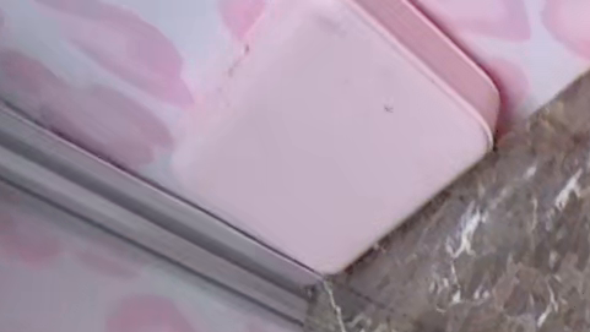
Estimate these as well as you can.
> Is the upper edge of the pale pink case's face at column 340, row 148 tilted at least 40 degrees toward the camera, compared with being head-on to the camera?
yes
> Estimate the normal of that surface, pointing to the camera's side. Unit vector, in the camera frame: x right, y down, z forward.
(-0.30, 0.78, -0.55)
